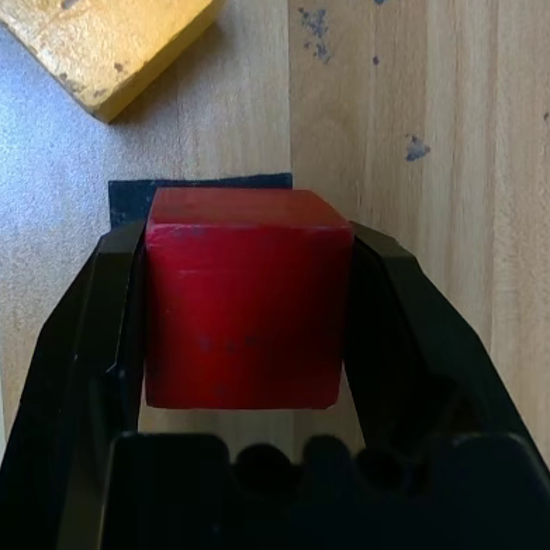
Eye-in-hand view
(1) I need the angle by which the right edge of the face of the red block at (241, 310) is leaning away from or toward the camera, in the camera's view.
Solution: away from the camera by 6°
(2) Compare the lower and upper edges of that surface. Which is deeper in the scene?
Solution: the lower edge
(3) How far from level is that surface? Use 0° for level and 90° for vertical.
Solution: 8°
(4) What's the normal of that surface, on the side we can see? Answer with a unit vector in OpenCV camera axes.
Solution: [0.16, 0.33, -0.93]
